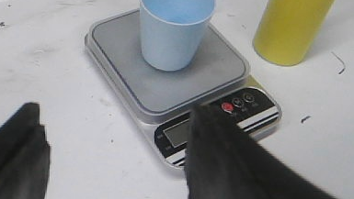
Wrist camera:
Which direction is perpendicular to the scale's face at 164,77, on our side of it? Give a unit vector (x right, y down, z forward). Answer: (0.16, -0.58, -0.80)
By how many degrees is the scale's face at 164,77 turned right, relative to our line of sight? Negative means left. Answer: 10
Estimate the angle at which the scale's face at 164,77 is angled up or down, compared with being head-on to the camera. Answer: 39 degrees up
